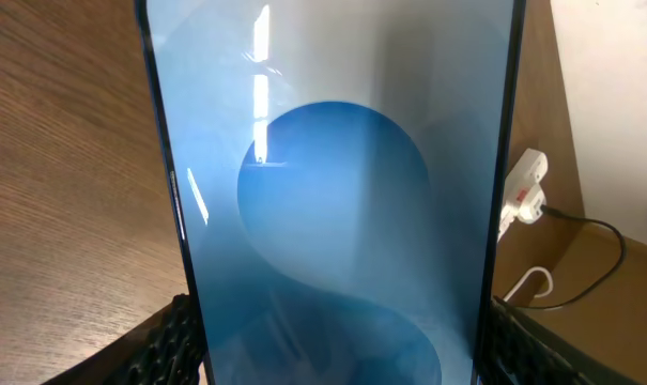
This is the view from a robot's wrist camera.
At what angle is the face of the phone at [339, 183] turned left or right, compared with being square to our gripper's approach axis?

1° left

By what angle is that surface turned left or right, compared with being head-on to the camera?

2° left

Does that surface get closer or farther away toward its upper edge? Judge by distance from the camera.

closer

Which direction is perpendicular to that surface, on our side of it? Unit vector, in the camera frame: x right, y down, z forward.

[-0.07, 0.30, -0.95]

